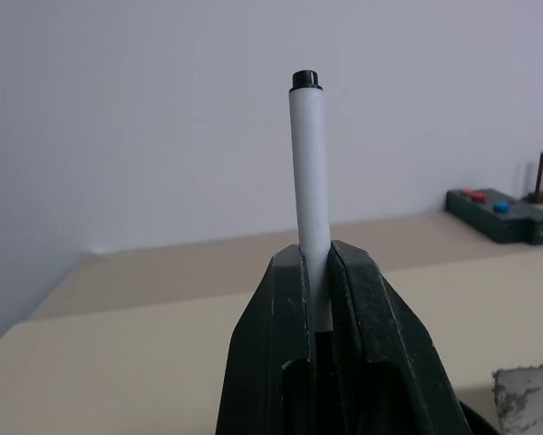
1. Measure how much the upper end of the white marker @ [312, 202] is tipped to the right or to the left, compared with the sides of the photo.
left by 4°
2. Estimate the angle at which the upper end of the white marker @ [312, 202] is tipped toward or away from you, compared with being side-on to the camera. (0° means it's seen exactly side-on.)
away by 6°
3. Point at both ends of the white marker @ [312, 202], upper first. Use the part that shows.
[303, 70] and [322, 332]
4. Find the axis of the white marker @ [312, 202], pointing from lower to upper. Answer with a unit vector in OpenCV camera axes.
[-0.07, -1.00, 0.06]
